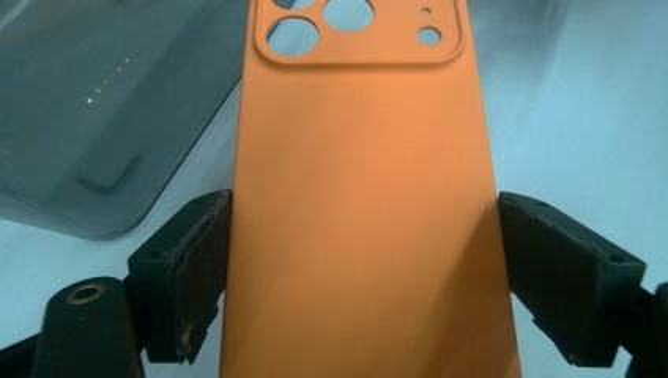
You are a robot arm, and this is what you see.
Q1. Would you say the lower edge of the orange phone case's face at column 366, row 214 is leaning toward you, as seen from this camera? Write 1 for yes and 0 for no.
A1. 1

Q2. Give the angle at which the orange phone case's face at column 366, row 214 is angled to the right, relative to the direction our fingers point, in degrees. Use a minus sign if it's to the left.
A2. 1

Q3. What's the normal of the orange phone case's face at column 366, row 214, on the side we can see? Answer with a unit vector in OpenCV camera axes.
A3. (0.01, -0.27, -0.96)

